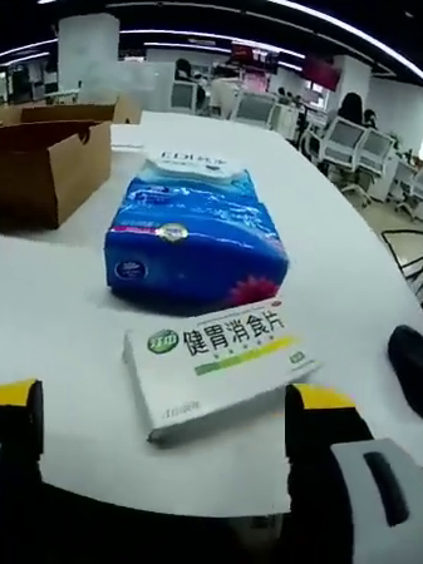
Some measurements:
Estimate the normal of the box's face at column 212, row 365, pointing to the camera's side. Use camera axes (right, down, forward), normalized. (0.19, -0.70, -0.69)
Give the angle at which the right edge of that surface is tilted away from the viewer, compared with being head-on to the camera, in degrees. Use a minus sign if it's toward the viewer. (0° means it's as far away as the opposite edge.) 14
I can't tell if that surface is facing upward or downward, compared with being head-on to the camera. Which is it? Up
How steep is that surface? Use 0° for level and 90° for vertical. 1°
